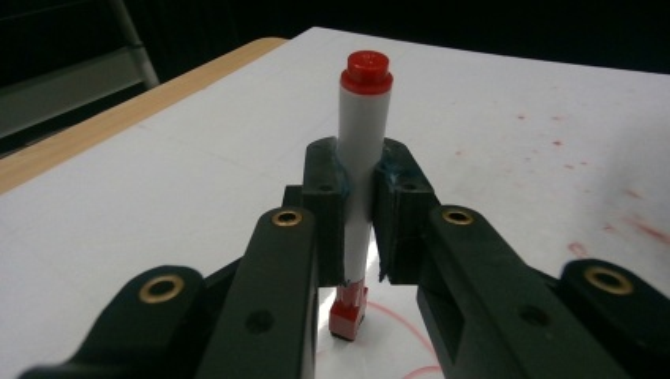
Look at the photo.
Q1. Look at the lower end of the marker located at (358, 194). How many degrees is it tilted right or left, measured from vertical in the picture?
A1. left by 4°

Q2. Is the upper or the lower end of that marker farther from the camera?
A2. the lower end

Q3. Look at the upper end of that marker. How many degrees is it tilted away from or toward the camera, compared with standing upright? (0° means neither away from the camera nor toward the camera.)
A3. away from the camera by 11°

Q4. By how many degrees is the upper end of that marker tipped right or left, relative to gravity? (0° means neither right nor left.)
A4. right by 5°

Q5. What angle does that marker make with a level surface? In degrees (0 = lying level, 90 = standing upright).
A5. 78°

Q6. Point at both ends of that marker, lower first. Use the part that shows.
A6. (348, 340) and (367, 51)

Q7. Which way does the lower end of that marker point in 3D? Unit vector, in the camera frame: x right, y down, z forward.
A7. [-0.02, 0.85, 0.52]

